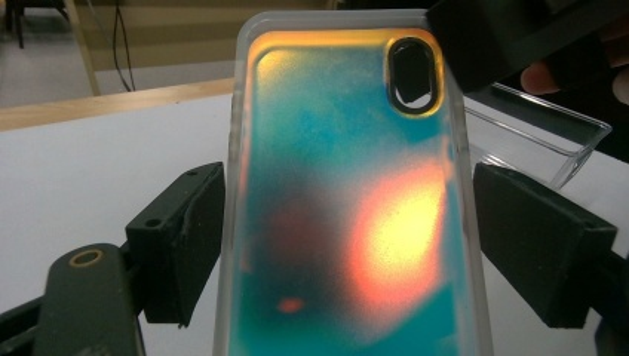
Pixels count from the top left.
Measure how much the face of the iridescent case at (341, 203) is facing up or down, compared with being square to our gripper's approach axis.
Up by 31 deg
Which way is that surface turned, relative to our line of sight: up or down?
Up
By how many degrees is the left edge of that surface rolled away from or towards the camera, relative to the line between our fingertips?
Away by 2 deg
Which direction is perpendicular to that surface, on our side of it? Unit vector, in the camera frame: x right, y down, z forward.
(-0.03, -0.24, -0.97)
